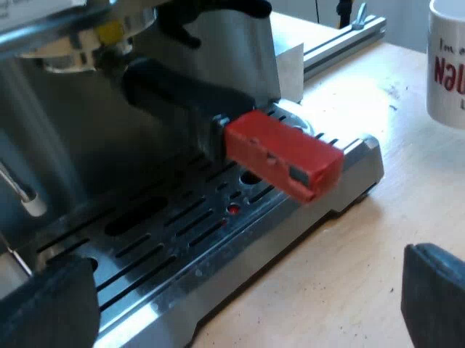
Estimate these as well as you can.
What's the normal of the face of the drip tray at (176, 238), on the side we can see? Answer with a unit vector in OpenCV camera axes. x=-0.05, y=-0.77, z=-0.64
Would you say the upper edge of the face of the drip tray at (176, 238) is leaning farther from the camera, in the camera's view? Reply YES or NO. YES
